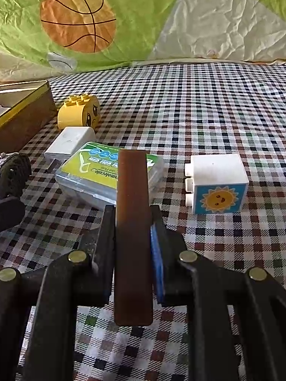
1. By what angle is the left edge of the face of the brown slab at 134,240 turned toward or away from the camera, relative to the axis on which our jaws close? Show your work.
Normal (right, down, forward): [0.04, -0.49, -0.87]
Line between the fingertips: [1.00, 0.00, 0.06]
Result: away by 1 deg
